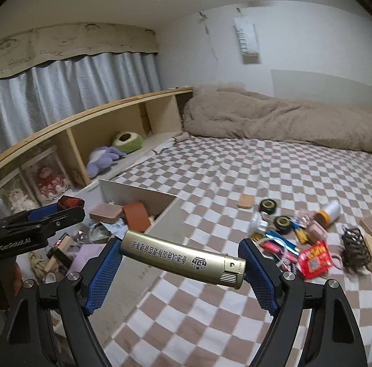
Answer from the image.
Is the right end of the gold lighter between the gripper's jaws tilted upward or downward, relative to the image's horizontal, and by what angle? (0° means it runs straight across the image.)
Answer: 16 deg downward
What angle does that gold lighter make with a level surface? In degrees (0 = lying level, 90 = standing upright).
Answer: 10 deg
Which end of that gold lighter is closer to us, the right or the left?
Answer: the right end
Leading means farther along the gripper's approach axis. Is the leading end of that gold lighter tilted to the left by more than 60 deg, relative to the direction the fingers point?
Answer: yes
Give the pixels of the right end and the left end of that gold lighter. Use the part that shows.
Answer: <244, 276> and <122, 240>
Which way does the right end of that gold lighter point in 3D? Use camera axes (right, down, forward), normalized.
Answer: [0.95, 0.18, -0.26]
